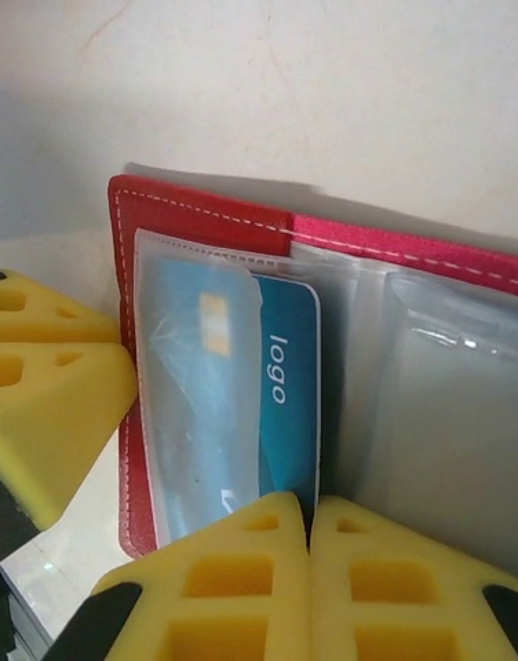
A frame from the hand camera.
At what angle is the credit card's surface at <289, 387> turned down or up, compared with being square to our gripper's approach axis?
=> up by 14°
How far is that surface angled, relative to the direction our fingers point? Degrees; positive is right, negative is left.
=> -44
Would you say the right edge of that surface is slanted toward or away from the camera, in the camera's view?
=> toward
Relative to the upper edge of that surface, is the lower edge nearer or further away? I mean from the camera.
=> further away
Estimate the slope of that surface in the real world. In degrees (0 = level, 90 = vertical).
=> 4°
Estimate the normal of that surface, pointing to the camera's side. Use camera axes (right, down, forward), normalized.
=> (-0.75, 0.16, -0.64)
